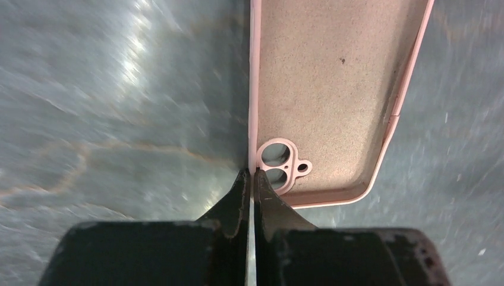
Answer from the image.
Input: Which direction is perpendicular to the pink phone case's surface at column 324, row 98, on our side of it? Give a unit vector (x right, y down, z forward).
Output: x=0.17, y=0.50, z=-0.85
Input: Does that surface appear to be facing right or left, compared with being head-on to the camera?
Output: Right
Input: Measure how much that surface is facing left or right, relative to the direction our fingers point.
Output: Right by 11°
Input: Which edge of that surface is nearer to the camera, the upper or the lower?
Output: Upper
